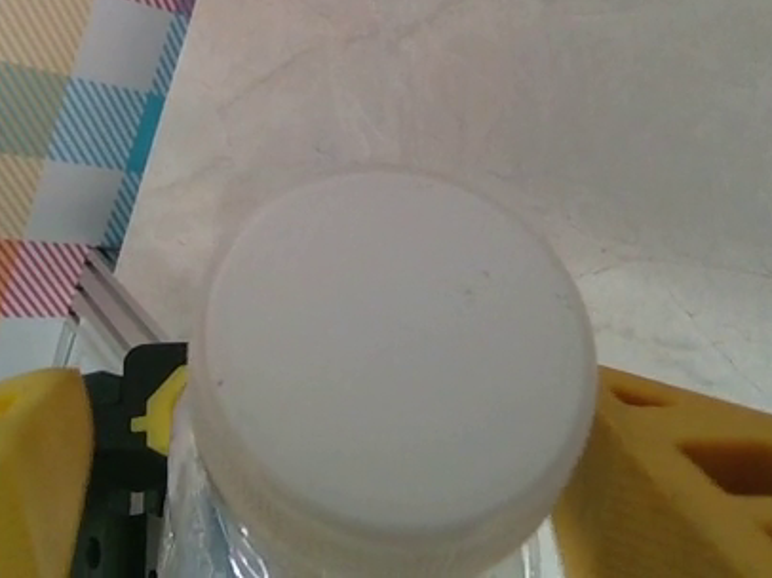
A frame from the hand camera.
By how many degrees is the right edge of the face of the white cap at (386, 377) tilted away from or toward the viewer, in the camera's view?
6° away from the viewer
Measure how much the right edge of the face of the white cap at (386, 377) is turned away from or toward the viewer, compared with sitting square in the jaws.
1° away from the viewer
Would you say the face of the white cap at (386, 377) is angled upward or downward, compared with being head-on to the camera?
upward
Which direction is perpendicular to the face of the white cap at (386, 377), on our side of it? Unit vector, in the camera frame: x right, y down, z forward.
x=0.10, y=-0.44, z=-0.89
